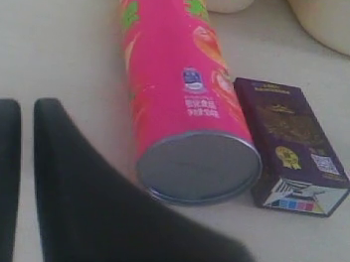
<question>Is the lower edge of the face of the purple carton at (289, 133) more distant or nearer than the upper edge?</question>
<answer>Nearer</answer>
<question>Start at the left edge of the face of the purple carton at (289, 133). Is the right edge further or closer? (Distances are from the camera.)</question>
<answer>Further</answer>
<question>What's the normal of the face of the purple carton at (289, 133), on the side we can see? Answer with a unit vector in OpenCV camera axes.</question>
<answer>[0.32, -0.66, -0.68]</answer>
